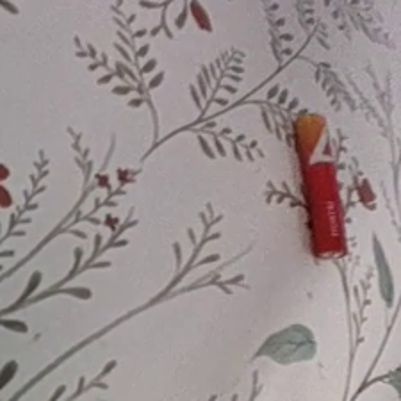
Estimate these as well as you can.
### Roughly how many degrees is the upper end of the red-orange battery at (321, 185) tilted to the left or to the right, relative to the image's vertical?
To the left by 8°

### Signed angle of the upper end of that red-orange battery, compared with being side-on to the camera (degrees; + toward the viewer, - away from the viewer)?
-20

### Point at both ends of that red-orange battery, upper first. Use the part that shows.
(309, 113) and (329, 256)

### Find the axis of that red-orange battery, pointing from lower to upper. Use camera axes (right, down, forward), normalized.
[-0.06, -0.94, 0.33]

